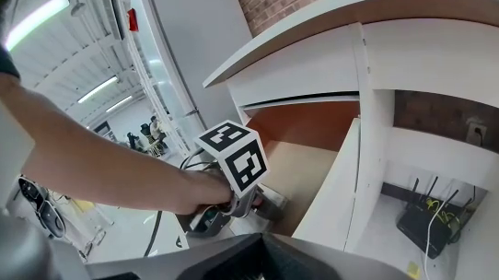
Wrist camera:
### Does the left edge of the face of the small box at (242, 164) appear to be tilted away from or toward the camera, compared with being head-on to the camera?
toward

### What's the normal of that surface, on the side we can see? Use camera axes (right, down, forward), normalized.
(0.56, 0.07, -0.82)

